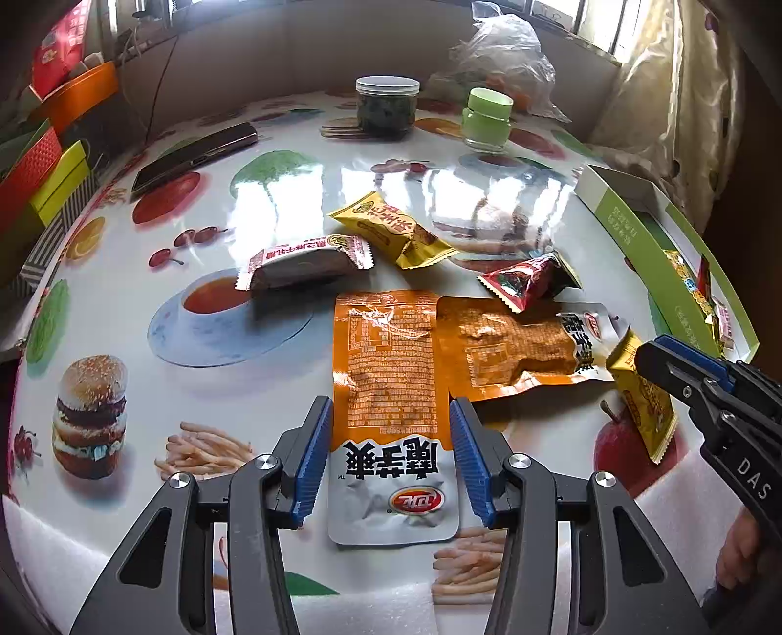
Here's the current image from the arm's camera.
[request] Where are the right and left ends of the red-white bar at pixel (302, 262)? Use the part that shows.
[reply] (371, 249) and (234, 279)
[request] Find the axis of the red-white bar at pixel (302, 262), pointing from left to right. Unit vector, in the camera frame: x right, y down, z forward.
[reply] [0.95, -0.21, 0.21]
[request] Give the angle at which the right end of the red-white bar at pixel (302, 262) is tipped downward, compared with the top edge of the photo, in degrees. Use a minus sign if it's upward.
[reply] -13
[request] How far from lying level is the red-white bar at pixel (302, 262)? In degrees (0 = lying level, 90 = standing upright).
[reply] 0 degrees.
